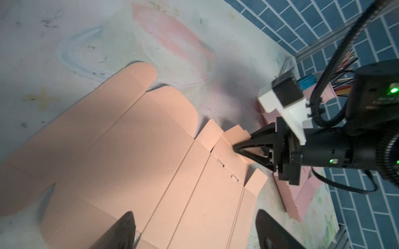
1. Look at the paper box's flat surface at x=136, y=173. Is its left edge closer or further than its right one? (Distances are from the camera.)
closer
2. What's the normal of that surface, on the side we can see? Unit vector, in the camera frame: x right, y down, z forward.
[0.58, -0.28, -0.76]
